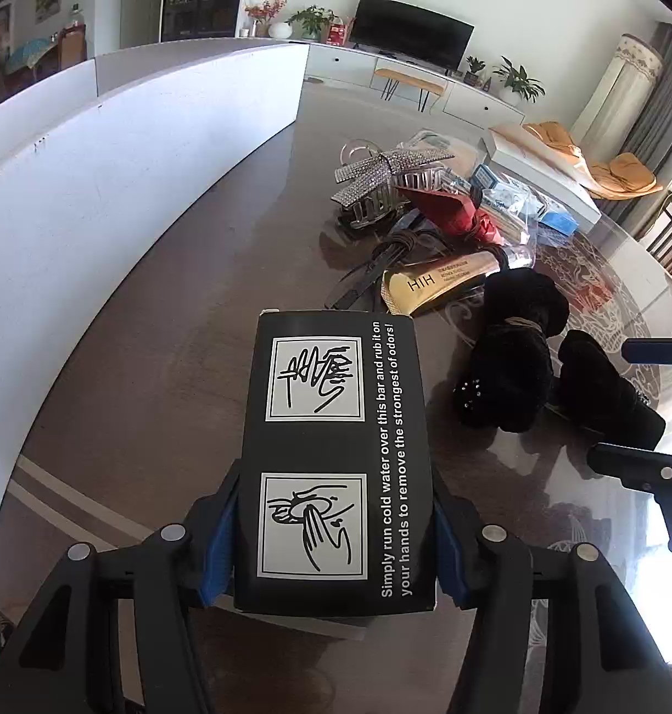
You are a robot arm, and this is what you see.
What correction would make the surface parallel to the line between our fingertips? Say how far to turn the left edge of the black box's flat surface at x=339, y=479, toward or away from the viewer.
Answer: Turn it 1° toward the viewer
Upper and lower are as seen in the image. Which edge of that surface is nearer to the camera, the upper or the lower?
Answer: Lower
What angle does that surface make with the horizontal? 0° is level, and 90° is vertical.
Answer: 10°
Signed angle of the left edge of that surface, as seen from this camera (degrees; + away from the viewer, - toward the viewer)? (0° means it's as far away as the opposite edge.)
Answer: -2
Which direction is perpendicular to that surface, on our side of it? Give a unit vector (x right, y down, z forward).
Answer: [0.02, -0.51, -0.86]
